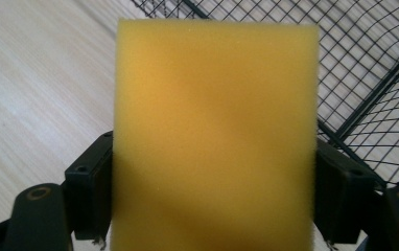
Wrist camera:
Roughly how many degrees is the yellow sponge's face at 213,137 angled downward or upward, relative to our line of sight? down by 5°
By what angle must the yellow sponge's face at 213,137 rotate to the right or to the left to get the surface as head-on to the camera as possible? turn it left by 7°
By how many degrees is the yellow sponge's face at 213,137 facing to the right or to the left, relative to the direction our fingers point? 0°
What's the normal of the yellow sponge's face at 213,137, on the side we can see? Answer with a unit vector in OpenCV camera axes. x=0.07, y=0.04, z=-1.00
